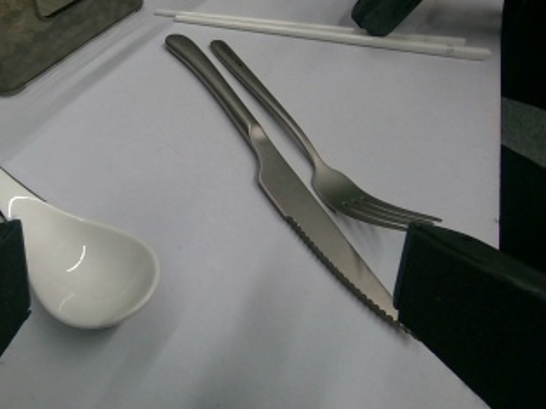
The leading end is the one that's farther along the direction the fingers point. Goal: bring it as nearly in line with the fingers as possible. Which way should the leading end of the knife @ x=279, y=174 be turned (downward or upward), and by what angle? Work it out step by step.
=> Ends: upper x=176, y=29; lower x=388, y=330
Axis, lower to upper (right, down, forward): (-0.48, -0.76, 0.43)
Fingers: (-0.23, -0.29, 0.93)
Result: Turn it 38° downward
